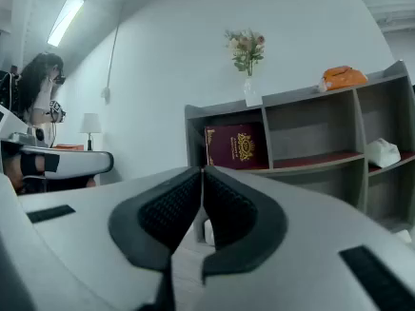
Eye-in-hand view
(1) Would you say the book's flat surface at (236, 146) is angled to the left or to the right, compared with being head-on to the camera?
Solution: to the right
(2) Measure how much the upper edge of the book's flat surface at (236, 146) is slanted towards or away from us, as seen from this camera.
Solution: 0 degrees
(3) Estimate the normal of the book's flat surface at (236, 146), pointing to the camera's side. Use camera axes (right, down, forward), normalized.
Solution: x=0.20, y=0.06, z=-0.98
